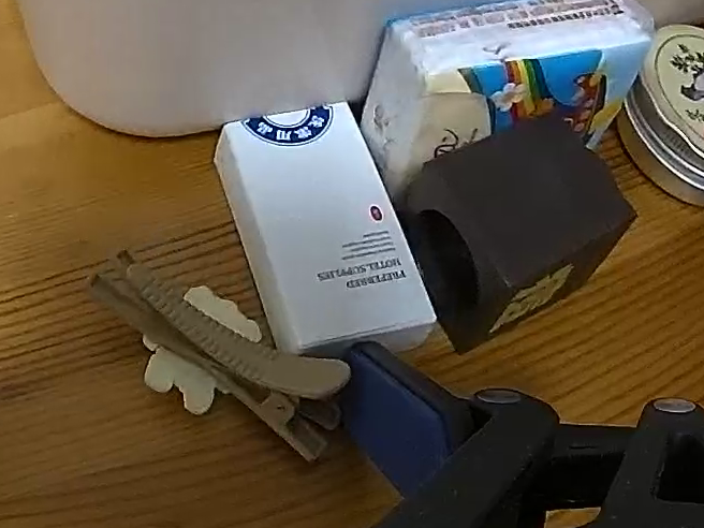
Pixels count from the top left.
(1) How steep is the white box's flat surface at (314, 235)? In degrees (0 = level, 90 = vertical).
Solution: 2°
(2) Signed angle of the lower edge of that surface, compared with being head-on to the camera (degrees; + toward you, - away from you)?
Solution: 31
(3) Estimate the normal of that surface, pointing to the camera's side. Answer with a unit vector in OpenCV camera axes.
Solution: (0.14, -0.49, -0.86)
